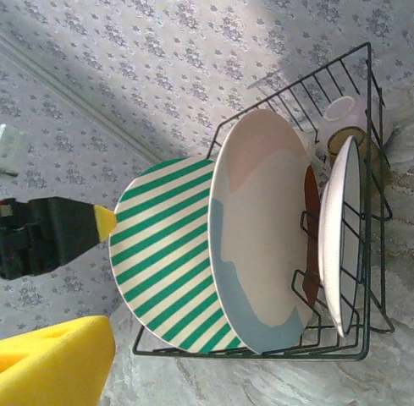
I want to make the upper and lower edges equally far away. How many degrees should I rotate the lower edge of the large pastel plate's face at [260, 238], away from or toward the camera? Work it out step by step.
Normal (right, down, forward): (0.78, -0.06, -0.62)
Result: turn it 1 deg away from the camera

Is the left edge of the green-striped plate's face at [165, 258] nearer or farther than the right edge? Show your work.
Normal (right, down, forward): (0.41, -0.34, -0.84)
Result: nearer

